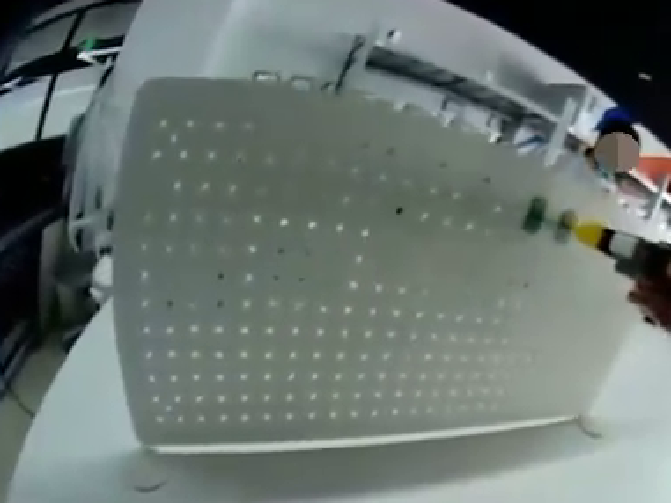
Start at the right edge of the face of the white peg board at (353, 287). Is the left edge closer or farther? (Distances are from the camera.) Closer
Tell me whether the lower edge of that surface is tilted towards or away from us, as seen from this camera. Away
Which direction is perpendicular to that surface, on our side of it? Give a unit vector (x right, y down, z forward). [0.17, 0.27, -0.95]
